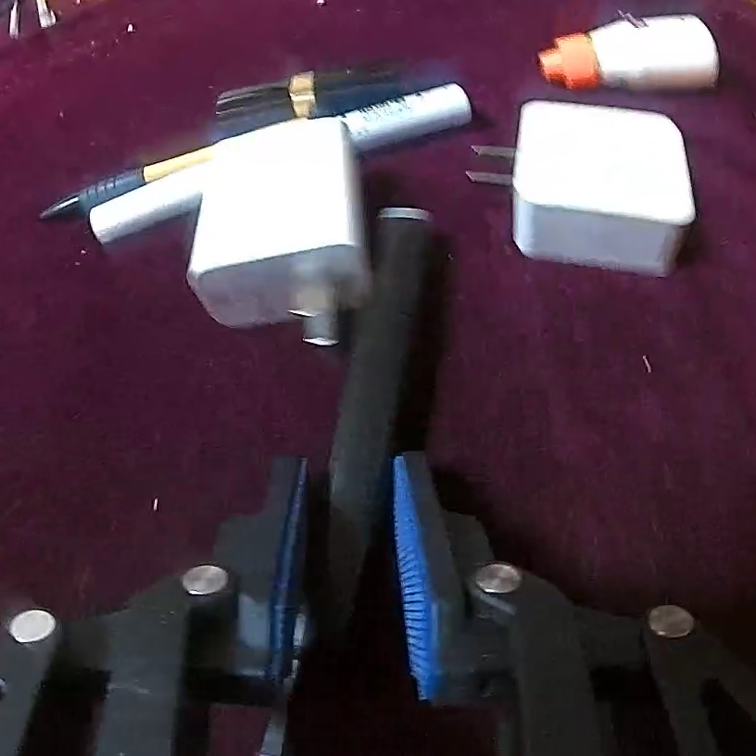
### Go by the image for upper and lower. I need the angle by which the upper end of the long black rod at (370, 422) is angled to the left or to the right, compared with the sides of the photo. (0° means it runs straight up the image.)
10° to the right.

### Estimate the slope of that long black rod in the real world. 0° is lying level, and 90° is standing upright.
3°.

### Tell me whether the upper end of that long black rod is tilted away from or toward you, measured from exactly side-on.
Away from me.

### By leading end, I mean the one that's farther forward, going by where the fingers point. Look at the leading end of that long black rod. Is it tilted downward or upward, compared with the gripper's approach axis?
Upward.

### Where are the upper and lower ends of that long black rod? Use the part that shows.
(406, 207) and (330, 634)

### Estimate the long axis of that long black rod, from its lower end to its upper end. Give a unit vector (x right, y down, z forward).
[0.15, -0.86, 0.49]

